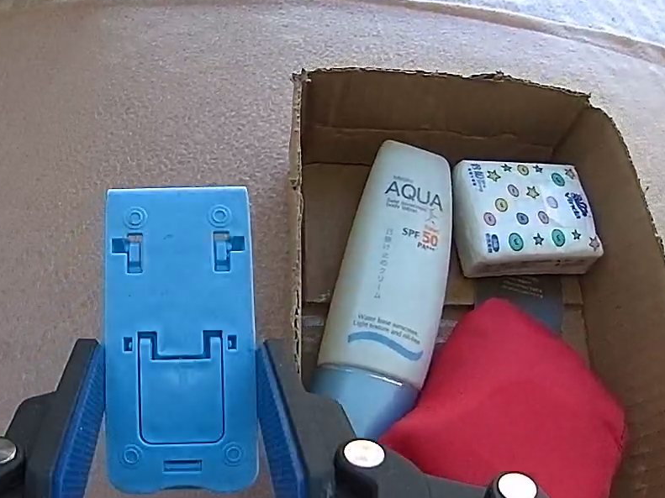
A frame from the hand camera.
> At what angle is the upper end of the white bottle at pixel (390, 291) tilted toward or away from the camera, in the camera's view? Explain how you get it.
Ends: upper (418, 145); lower (351, 434)
Axis, lower to upper (right, down, forward): (0.24, -0.86, 0.46)
Result: 26° away
